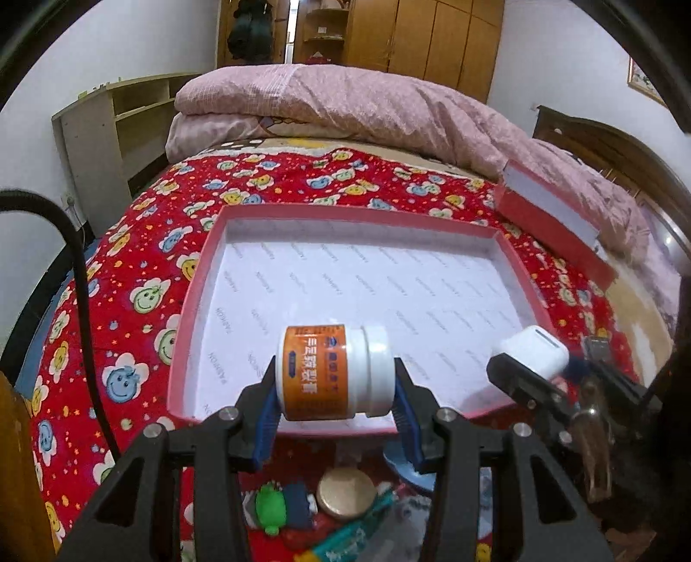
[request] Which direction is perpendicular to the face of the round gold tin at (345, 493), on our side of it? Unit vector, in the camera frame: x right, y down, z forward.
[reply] (0.24, -0.77, -0.59)
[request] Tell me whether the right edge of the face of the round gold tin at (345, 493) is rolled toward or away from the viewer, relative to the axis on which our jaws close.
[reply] Away.
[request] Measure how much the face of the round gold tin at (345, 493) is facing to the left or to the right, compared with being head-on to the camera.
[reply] 15 deg right.
